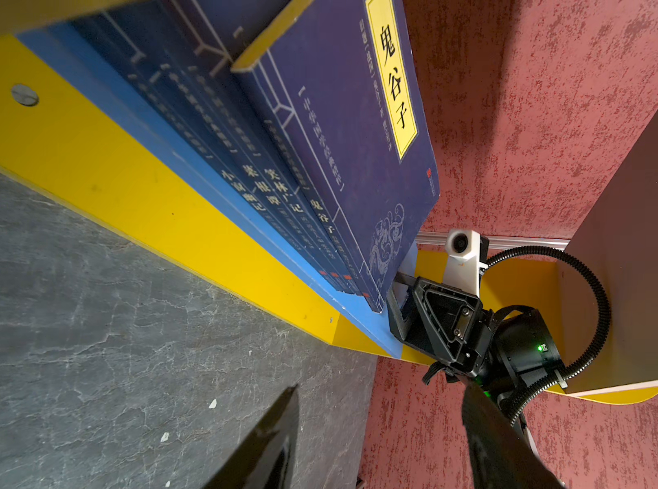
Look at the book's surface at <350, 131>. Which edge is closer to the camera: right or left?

left

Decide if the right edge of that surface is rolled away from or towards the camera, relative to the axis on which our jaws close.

away

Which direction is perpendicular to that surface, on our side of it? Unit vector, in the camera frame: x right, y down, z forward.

x=0.73, y=0.28, z=-0.62

